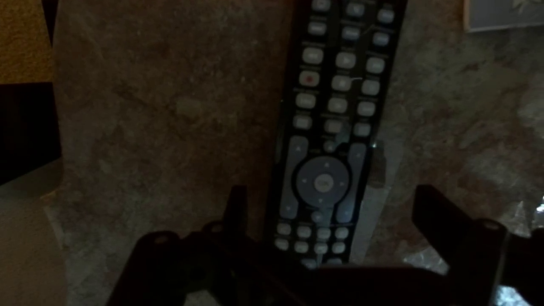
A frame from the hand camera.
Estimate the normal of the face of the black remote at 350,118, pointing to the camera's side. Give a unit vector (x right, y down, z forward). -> x=0.10, y=0.25, z=-0.96
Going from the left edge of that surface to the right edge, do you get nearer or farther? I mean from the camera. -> farther
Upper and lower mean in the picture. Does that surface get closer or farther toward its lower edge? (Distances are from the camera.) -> farther
